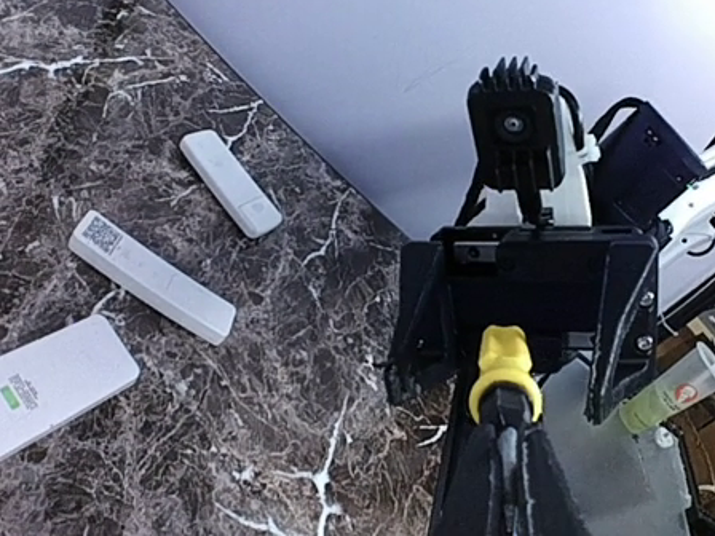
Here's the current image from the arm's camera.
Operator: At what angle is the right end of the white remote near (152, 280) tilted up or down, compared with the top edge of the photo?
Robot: 35° down
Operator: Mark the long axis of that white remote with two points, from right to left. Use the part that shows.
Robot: (229, 331) and (78, 224)
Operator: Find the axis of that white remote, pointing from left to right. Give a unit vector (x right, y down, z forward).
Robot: (0.79, 0.52, 0.32)
